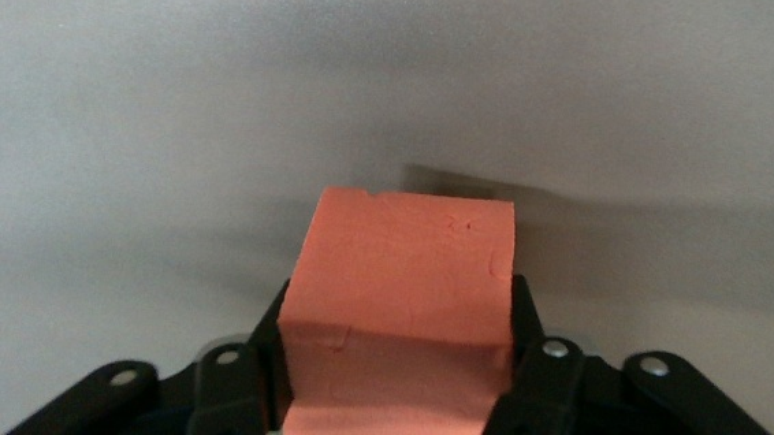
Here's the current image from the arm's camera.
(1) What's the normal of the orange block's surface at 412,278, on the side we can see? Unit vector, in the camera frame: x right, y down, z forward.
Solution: (-0.04, -0.61, -0.79)
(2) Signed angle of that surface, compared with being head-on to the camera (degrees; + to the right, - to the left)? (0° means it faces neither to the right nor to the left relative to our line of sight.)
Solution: -1
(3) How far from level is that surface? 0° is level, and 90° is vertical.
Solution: 68 deg
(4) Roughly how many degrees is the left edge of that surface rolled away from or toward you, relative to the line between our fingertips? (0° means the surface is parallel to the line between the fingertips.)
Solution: 2 deg toward me
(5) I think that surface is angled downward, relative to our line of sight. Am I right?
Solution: No
